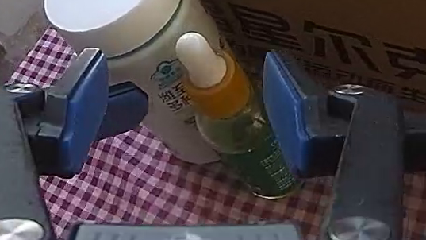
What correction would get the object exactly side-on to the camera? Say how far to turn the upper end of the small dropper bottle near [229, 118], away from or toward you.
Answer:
turn it 41 degrees away from me
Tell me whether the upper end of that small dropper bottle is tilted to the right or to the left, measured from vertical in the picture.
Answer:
to the left
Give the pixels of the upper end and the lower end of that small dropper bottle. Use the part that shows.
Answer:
[184, 34] and [274, 201]
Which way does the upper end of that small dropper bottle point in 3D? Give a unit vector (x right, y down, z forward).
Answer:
x=-0.38, y=-0.68, z=-0.63
